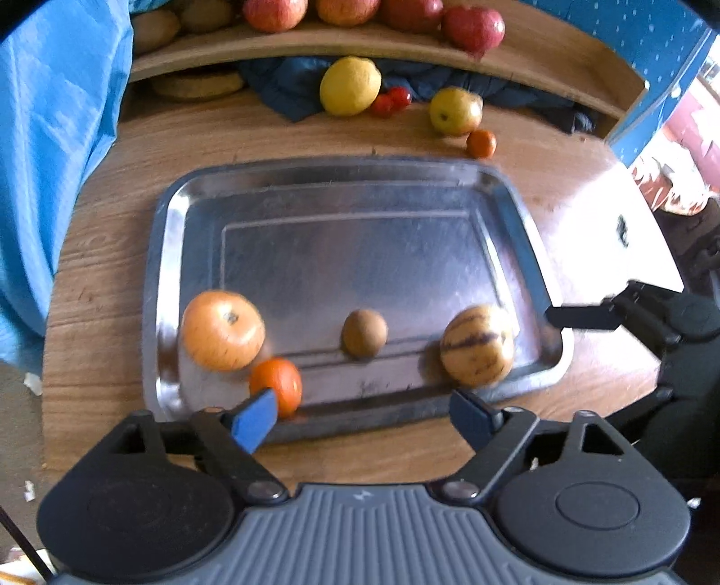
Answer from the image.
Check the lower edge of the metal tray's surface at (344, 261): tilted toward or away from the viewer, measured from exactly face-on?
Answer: Toward.
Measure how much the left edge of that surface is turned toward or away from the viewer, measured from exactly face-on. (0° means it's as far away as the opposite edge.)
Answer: Toward by 7 degrees.
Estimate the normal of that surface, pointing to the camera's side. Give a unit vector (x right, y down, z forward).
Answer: x=0.15, y=-0.40, z=-0.91
